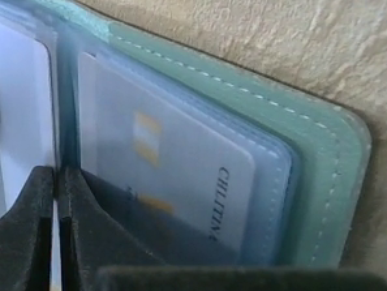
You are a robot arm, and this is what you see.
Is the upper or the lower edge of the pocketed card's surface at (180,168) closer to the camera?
the upper edge

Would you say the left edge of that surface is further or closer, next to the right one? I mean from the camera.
further

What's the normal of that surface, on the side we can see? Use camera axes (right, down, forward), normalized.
[-0.69, 0.30, -0.66]

